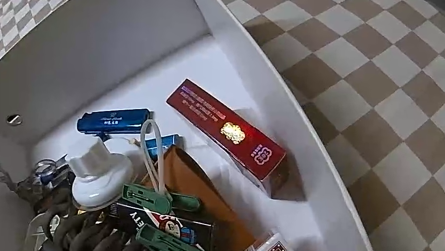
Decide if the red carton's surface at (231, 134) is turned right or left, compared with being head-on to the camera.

left

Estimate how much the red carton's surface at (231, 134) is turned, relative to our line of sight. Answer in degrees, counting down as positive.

-22

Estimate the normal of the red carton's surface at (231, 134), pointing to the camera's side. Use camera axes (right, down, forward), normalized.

x=-0.27, y=-0.39, z=-0.88

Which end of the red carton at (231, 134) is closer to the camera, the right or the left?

the right end

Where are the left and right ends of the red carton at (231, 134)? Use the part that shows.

(176, 88) and (285, 181)

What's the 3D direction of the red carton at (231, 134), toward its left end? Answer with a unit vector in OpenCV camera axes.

x=-0.68, y=-0.58, z=0.45

